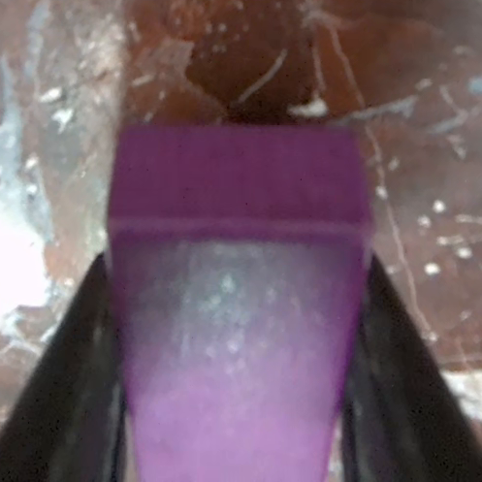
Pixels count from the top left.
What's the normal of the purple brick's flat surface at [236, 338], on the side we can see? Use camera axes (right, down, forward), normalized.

[-0.02, 0.82, -0.58]

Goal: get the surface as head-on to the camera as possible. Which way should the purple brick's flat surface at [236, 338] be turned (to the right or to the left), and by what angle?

Turn it 3° right

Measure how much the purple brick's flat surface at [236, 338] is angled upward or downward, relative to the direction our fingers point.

2° down

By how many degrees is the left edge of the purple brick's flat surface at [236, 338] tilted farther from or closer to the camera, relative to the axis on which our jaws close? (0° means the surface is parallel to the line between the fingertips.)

1° farther

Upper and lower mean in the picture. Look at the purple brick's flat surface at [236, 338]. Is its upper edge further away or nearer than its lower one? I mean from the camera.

Nearer

